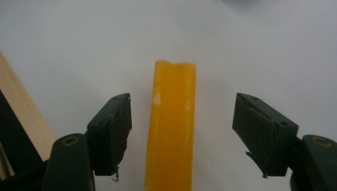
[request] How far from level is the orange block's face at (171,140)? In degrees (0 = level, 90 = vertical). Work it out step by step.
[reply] Normal (right, down, forward): [0.00, -0.19, -0.98]
Up: [-0.01, -0.21, -0.98]
Result: 1°.
